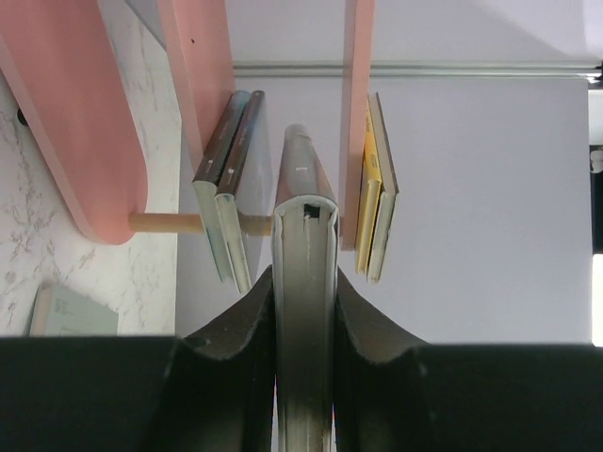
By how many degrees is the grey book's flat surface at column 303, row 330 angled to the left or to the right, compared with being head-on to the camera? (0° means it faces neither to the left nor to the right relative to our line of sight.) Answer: 1° right
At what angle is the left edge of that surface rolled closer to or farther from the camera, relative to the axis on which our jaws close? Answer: 1° closer
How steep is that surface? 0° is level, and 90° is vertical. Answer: 86°
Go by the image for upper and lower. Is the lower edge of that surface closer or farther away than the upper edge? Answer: farther away
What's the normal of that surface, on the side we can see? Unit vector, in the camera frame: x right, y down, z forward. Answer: (0.01, 0.21, -0.98)
